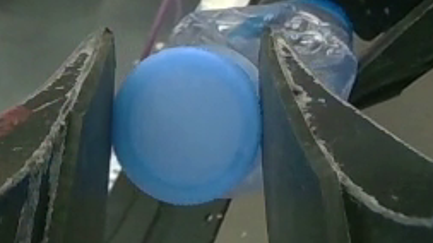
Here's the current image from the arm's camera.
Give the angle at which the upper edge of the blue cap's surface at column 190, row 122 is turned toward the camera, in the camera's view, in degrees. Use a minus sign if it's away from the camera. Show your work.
Normal (right, down, forward): (0.02, 0.13, -0.99)
Result: 8
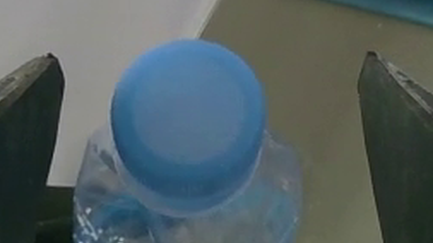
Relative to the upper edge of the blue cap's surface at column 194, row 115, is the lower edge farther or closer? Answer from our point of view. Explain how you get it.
Normal (right, down, forward): (0.03, -0.24, -0.97)
Result: closer
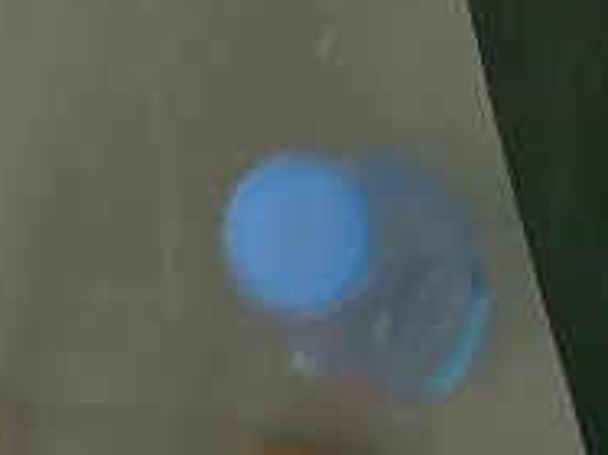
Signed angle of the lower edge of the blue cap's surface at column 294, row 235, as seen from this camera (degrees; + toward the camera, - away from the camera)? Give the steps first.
Normal (right, down, forward): (-0.21, -0.10, -0.97)
Result: 6
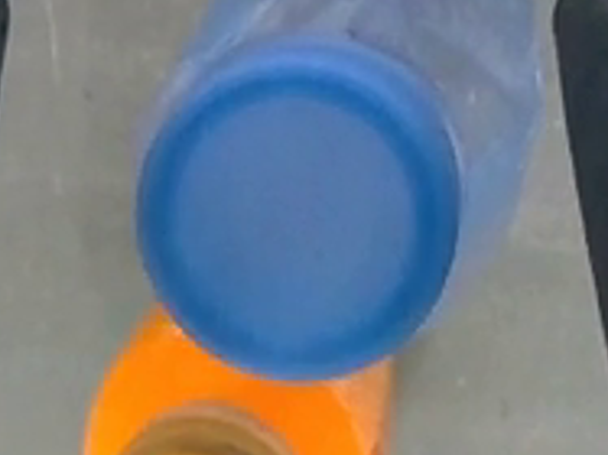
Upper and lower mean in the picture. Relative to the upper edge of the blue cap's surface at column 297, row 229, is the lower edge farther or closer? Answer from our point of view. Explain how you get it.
Normal (right, down, forward): (-0.11, 0.23, -0.97)
Result: farther
